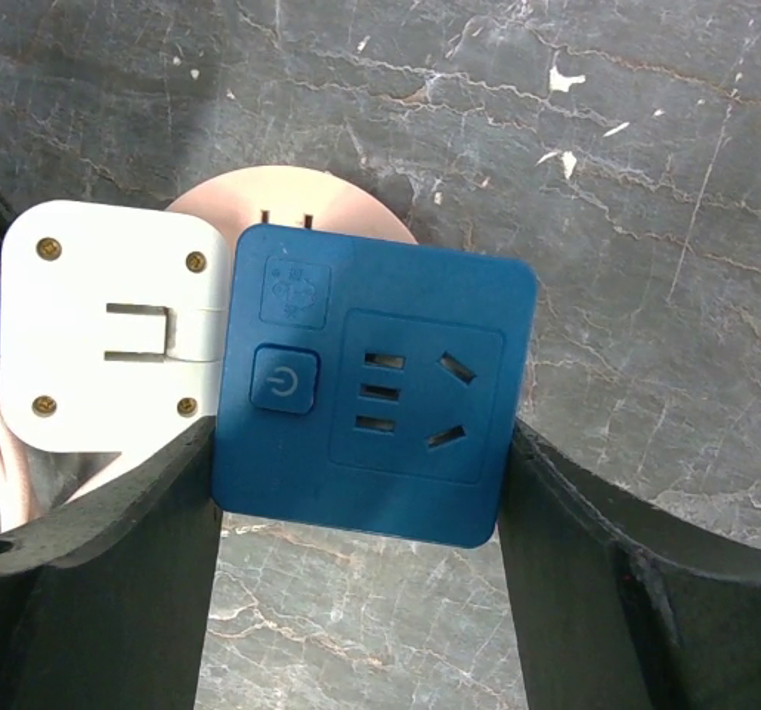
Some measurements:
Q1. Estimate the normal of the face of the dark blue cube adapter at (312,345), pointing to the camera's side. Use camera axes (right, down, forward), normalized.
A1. [-0.02, 0.14, -0.99]

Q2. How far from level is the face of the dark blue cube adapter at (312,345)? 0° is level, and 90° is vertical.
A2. 5 degrees

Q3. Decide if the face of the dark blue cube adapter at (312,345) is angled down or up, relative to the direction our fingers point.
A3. Up

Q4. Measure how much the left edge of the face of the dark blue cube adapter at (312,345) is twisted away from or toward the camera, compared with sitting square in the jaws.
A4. 2 degrees away

